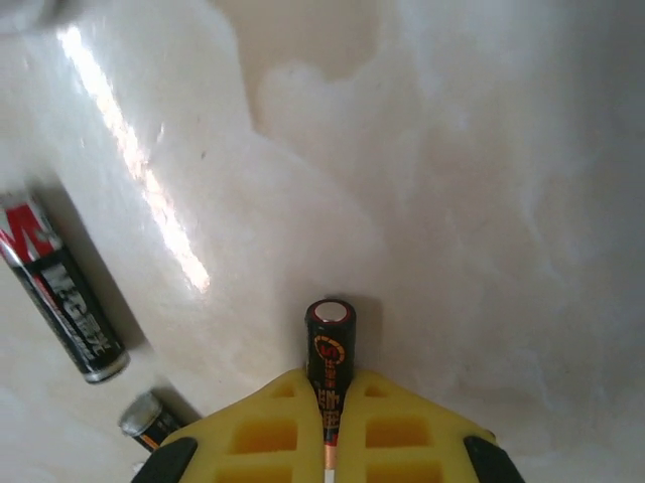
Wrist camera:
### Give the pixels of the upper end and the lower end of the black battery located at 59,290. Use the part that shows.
3,196 and 111,377

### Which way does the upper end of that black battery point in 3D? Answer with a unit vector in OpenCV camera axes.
(-0.23, -0.89, -0.40)

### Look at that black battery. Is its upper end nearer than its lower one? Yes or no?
Yes

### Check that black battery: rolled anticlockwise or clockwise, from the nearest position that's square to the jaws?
Anticlockwise

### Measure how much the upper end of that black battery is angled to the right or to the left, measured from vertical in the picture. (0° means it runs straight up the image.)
Left by 31 degrees

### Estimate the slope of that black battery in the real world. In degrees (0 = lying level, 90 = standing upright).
1 degree

